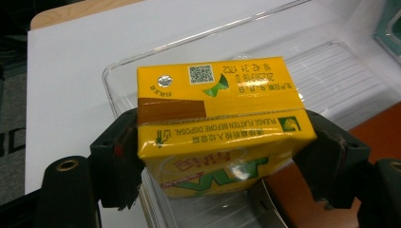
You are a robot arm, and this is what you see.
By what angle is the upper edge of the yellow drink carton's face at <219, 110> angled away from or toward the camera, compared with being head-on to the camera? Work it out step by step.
Normal (right, down, forward): [0.05, -0.43, -0.90]
Result: away by 26°
